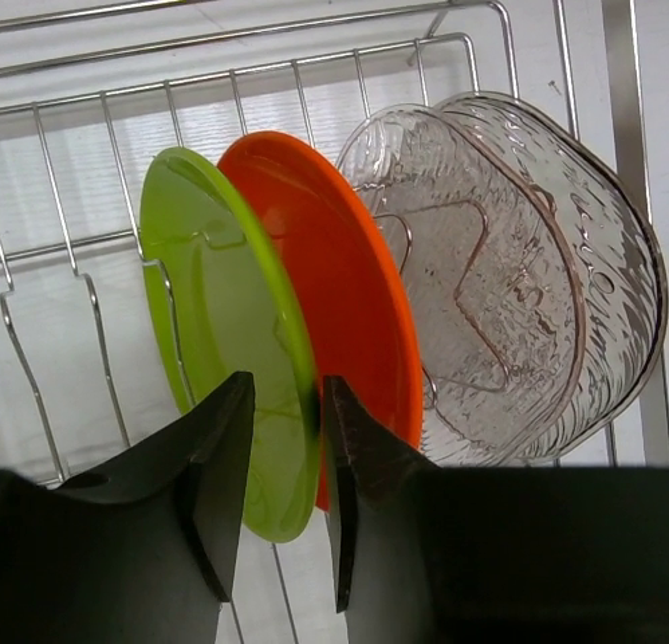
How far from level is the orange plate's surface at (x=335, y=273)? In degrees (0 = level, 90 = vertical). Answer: 63°
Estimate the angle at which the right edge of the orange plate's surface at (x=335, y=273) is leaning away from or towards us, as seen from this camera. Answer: Towards us by 51°
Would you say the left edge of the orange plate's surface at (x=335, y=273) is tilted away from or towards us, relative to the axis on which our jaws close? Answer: Away from us
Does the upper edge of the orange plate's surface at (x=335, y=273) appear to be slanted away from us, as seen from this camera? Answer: No
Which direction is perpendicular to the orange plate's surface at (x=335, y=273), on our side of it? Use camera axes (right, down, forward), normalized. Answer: [-0.77, 0.24, -0.60]
